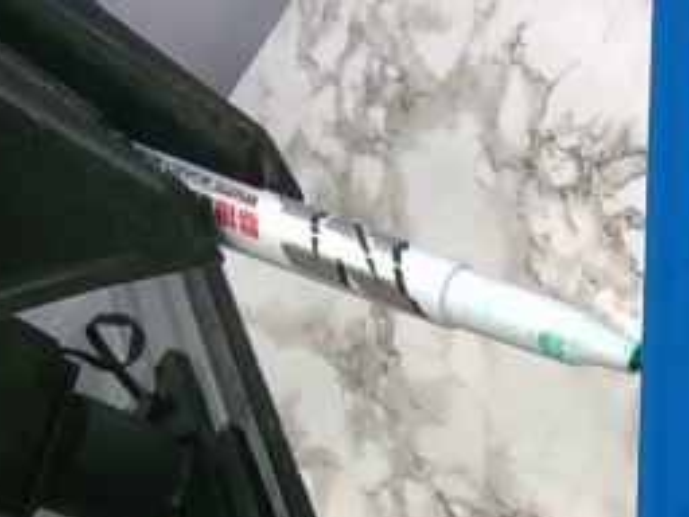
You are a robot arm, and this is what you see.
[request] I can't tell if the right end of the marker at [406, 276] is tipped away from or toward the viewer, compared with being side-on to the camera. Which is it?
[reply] toward
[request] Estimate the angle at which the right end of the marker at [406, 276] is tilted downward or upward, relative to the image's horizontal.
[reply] 20 degrees down
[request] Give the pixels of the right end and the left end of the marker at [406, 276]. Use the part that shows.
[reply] [640, 362] and [129, 174]
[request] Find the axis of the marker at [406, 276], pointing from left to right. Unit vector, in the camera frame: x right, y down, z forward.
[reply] [0.78, 0.25, -0.58]
